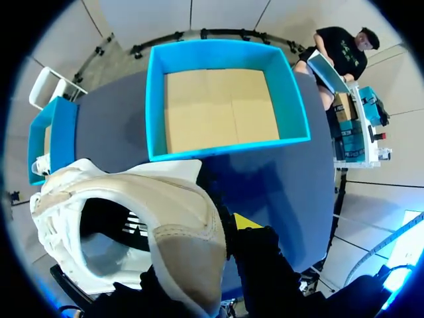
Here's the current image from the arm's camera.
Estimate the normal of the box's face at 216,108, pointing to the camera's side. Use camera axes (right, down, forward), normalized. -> x=0.11, y=-0.03, z=-0.99
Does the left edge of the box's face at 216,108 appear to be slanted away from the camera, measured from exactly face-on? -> no
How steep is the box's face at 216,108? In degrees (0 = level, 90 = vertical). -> 0 degrees
